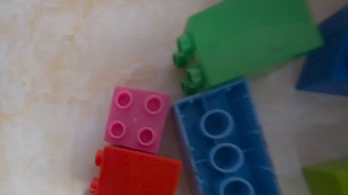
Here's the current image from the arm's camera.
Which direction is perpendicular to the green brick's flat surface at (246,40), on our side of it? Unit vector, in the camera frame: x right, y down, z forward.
[0.12, -0.20, -0.97]
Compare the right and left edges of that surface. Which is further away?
right
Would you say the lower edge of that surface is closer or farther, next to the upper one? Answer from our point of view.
closer
